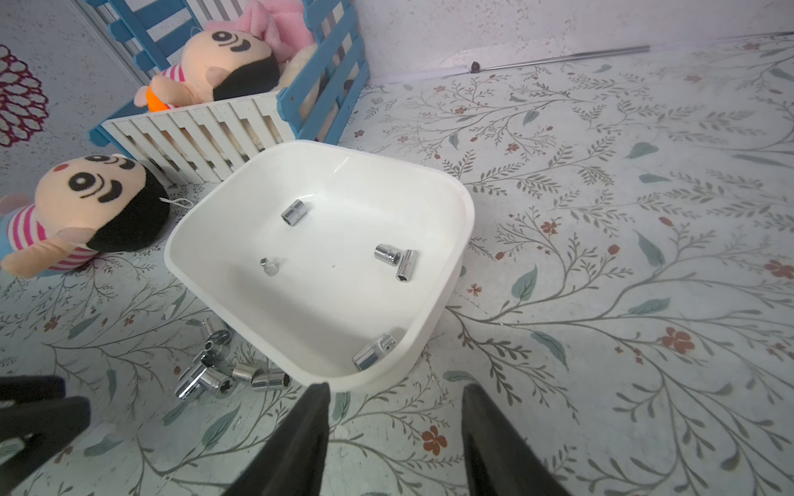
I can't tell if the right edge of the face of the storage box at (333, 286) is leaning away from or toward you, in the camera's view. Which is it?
Toward

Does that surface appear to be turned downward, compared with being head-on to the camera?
No

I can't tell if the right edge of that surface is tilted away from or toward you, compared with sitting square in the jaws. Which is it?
Toward

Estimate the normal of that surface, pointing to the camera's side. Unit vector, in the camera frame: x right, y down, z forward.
[-0.21, -0.58, -0.79]

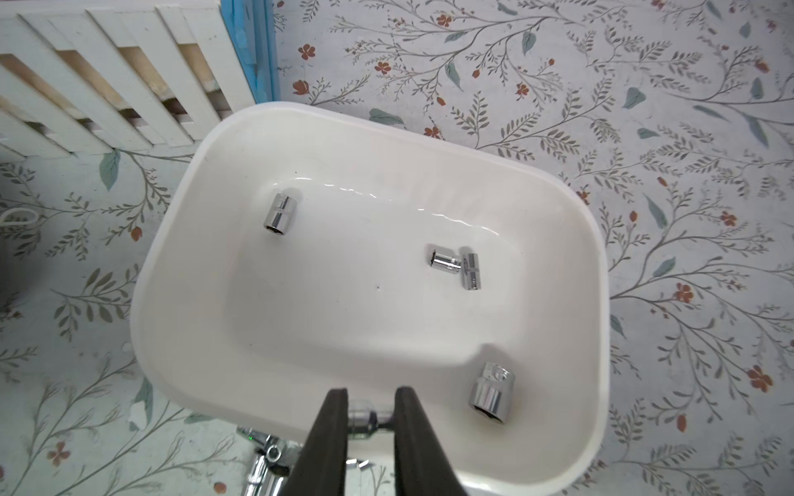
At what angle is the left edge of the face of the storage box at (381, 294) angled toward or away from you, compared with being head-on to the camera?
5° toward

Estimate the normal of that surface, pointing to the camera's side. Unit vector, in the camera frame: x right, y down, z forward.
[0.14, -0.25, -0.96]

